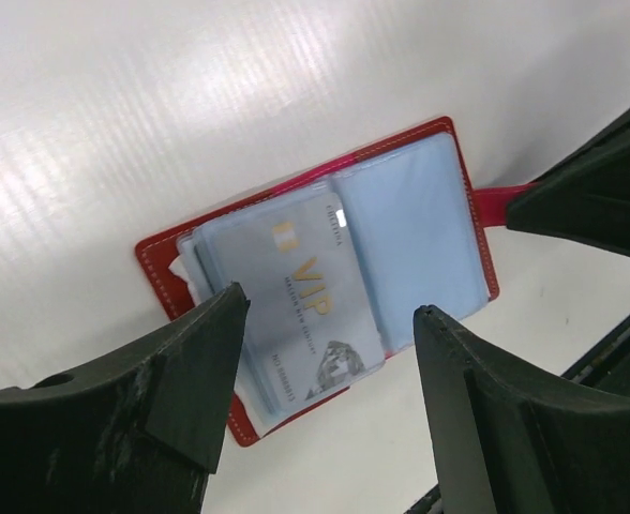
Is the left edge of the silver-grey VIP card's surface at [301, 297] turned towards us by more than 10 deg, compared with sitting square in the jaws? Yes
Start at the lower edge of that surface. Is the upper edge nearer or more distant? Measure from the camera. Nearer
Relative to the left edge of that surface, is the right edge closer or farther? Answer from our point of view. Farther
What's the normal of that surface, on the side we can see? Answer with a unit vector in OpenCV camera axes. x=0.37, y=0.15, z=-0.92
